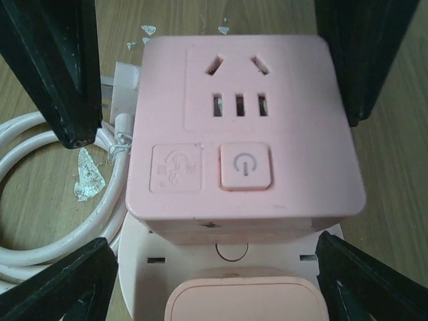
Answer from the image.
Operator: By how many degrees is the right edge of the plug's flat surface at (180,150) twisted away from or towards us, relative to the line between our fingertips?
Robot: 0°.
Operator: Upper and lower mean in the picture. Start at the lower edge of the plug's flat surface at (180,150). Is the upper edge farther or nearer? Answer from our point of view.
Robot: Farther.
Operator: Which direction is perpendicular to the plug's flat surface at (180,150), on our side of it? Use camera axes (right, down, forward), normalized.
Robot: (-0.01, -0.39, -0.92)
